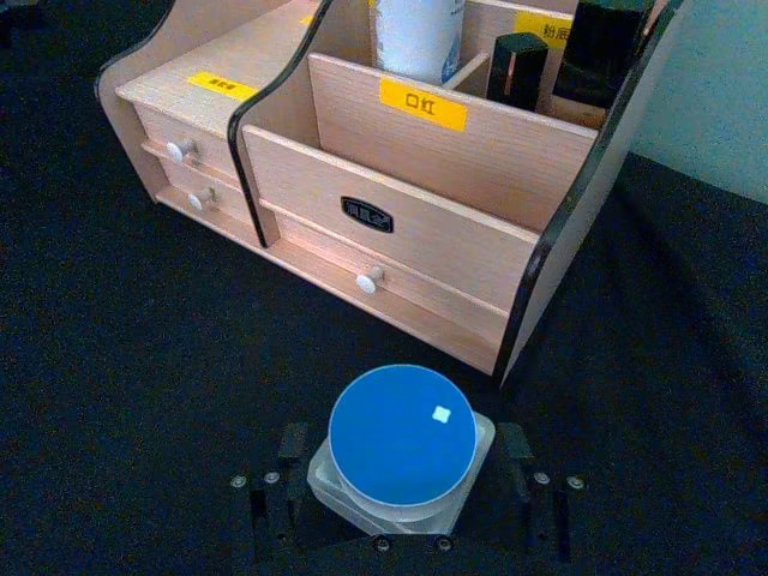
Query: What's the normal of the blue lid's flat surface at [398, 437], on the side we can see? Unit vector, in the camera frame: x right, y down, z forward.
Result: (-0.05, -0.56, -0.83)
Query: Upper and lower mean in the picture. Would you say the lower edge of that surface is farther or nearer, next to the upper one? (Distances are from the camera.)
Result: nearer
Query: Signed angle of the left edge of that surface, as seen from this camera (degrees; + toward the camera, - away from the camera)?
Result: -2
